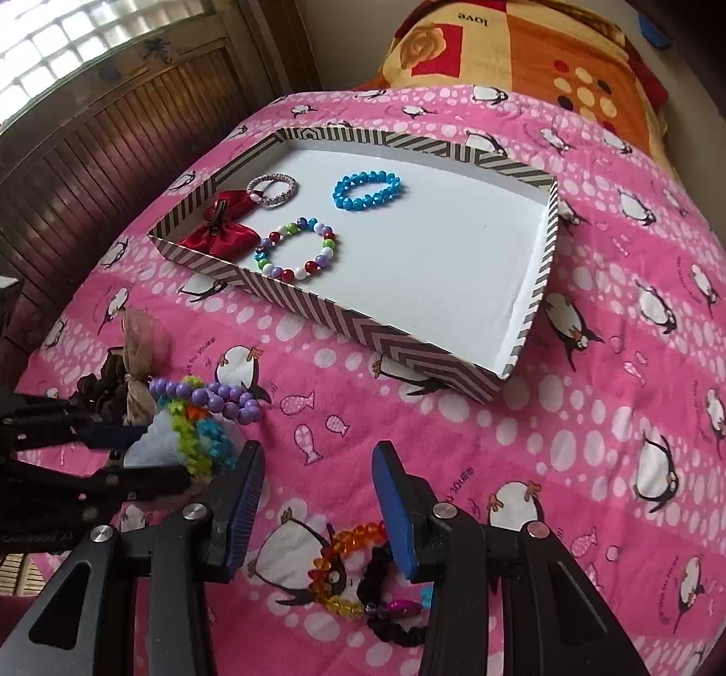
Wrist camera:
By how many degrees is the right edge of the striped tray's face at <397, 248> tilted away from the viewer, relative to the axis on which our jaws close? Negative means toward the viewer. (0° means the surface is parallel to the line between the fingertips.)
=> -14
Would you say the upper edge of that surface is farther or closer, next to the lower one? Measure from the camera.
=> Farther.
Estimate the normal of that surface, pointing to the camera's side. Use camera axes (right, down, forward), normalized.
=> (-0.11, -0.52, -0.85)
